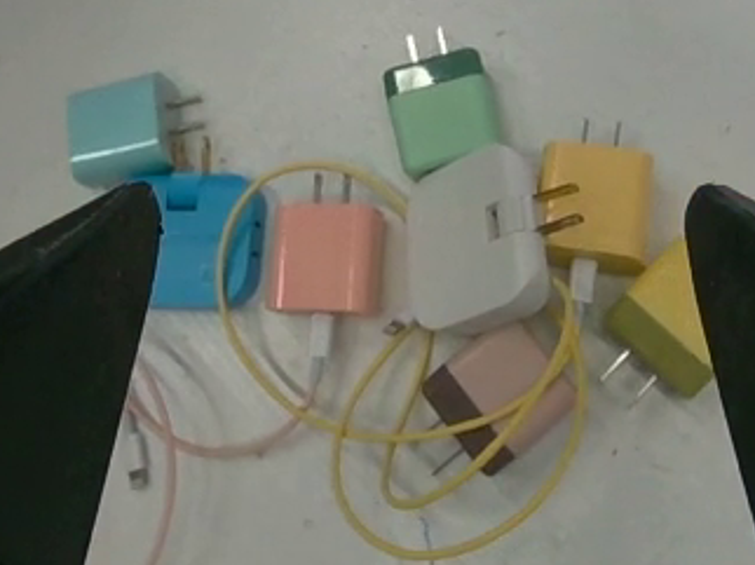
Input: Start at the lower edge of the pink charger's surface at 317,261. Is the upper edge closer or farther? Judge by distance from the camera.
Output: farther
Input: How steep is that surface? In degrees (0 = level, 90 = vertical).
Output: 0 deg
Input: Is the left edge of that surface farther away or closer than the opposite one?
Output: farther away
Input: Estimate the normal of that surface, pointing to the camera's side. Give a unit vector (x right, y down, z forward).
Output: x=-0.25, y=-0.14, z=-0.96
